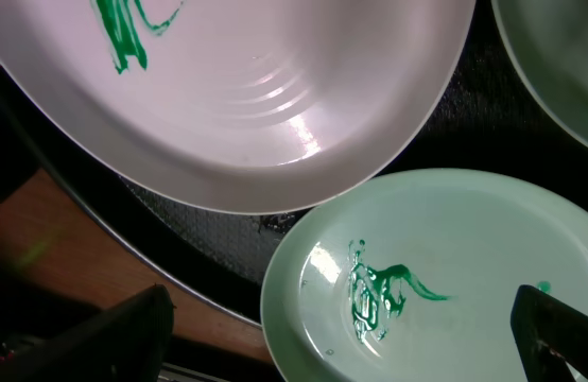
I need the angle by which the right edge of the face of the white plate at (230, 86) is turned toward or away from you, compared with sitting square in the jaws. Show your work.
Normal (right, down, forward): (-0.25, 0.55, -0.80)
Line between the fingertips: (0.99, 0.01, -0.13)
Result: 8 deg toward.
